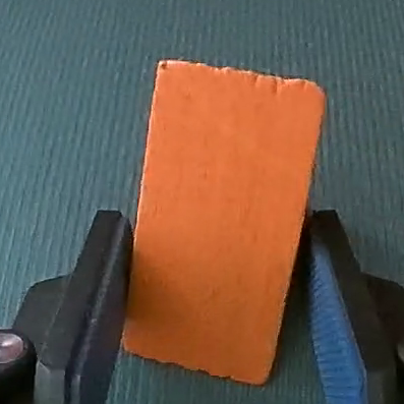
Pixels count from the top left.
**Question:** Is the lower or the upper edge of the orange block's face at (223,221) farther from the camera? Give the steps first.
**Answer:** Normal (right, down, forward): x=-0.21, y=0.27, z=-0.94
Result: Lower.

